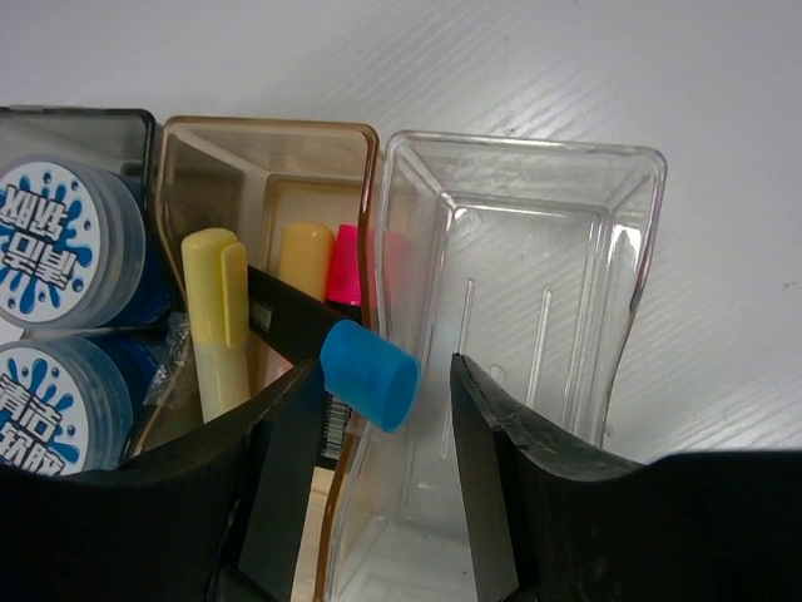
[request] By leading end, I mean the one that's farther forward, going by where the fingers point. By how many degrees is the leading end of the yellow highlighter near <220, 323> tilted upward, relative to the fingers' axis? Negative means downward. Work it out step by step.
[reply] Ends: upper <216, 228>; lower <223, 418>
Axis, lower to upper (right, down, forward): x=0.08, y=-0.95, z=-0.32
Fingers: x=0.00, y=-0.76, z=0.65
Result: 59
